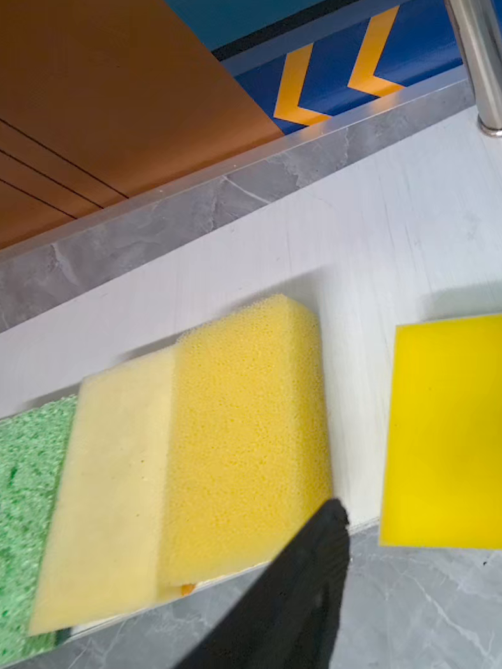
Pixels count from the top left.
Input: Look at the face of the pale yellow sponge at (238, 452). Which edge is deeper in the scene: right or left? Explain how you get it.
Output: Normal (right, down, forward): [-0.67, -0.29, -0.68]
Result: the left edge
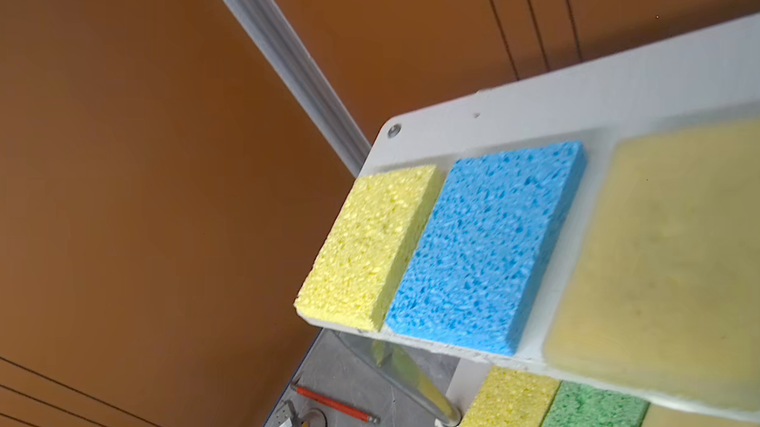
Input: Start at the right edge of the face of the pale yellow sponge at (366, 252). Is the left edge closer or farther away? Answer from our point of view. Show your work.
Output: Normal (right, down, forward): [-0.49, -0.62, -0.61]
Result: farther away
